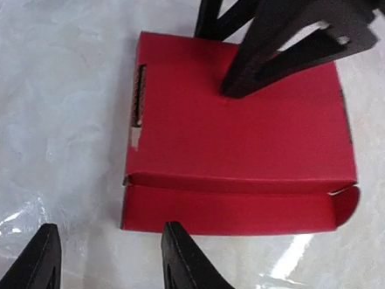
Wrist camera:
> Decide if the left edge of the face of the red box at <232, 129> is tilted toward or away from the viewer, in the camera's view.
Toward
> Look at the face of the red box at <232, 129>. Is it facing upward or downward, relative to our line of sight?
Up
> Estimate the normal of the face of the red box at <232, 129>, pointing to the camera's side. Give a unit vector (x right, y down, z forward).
x=0.25, y=-0.31, z=-0.92
